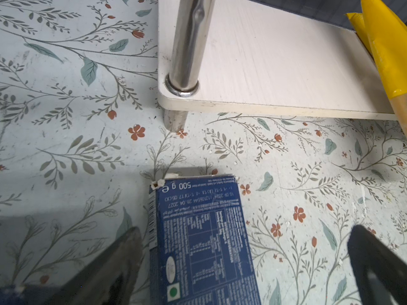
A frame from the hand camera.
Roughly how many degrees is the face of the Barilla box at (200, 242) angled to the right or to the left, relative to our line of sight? right by 11°
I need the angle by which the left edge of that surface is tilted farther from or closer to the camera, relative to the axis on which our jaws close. closer by 21°
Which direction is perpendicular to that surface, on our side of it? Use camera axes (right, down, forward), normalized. [0.19, -0.42, -0.89]
